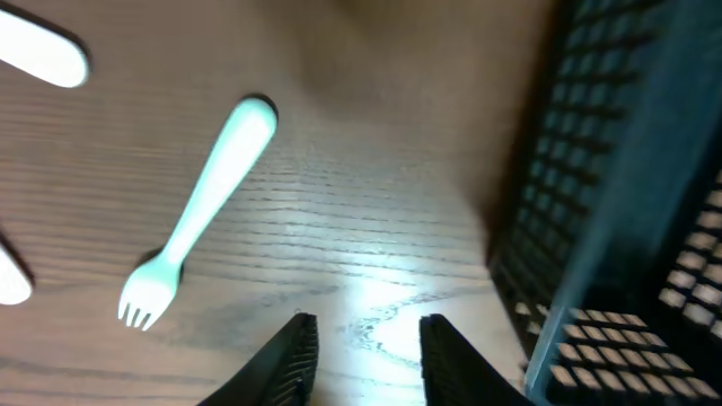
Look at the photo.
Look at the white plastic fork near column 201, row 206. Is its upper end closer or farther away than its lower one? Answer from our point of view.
closer
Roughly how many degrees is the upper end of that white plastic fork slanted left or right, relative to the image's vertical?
right by 32 degrees
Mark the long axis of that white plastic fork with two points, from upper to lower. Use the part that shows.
column 267, row 103 and column 126, row 325
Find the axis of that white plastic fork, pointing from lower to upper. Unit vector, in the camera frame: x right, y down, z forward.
(0.59, -0.79, -0.20)
